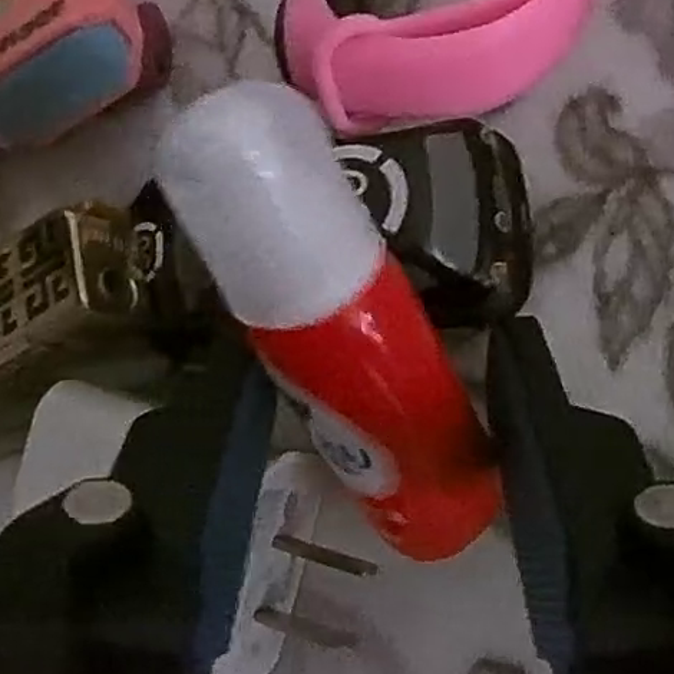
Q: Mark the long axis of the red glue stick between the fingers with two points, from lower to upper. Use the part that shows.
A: <472, 542> and <205, 97>
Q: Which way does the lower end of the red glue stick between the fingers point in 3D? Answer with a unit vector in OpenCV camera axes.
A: [0.43, 0.72, 0.54]
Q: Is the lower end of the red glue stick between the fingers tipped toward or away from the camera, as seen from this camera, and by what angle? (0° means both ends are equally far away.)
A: away from the camera by 35 degrees
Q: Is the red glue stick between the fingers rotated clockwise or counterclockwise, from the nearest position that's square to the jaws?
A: counterclockwise
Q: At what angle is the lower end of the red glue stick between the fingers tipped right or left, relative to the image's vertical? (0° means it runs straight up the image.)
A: right by 31 degrees
